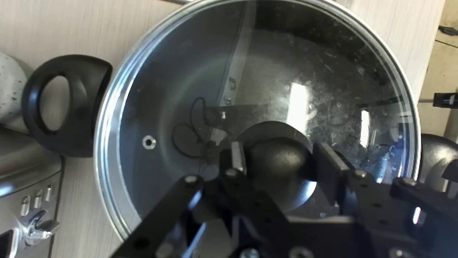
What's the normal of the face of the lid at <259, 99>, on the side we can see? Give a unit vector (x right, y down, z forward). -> x=0.02, y=0.11, z=-0.99
